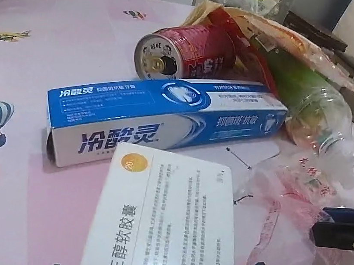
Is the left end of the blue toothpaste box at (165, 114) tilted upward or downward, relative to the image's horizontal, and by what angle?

down by 4 degrees

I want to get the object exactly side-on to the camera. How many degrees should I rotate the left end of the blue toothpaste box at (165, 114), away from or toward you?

turn it away from me by 30 degrees

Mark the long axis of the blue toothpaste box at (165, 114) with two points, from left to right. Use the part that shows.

(45, 128) and (286, 112)

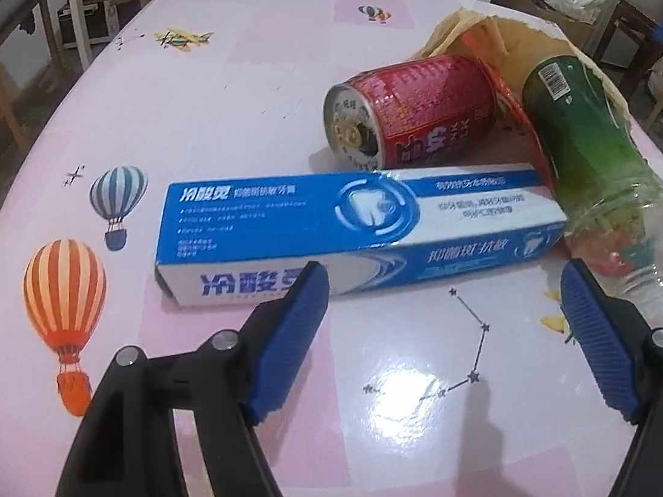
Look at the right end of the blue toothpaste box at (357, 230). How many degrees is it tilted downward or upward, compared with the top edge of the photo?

up by 6 degrees

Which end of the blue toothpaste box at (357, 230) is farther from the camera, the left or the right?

right

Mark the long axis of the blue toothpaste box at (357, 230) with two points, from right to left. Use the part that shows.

(563, 202) and (153, 246)

